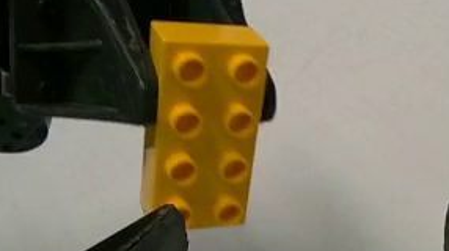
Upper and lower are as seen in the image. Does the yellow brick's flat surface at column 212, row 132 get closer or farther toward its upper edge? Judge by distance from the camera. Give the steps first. Normal (right, down, forward): x=0.21, y=0.38, z=-0.90
Result: closer
